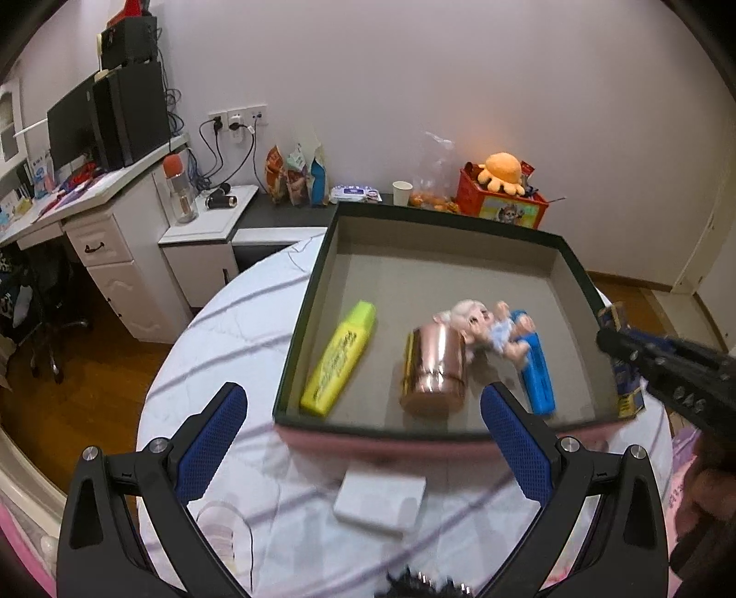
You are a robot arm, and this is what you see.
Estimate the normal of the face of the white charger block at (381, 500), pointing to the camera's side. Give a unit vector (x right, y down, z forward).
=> x=0.05, y=-0.70, z=-0.71
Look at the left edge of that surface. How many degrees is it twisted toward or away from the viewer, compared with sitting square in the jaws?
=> 1 degree toward.
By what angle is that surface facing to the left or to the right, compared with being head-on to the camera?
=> 5 degrees right.
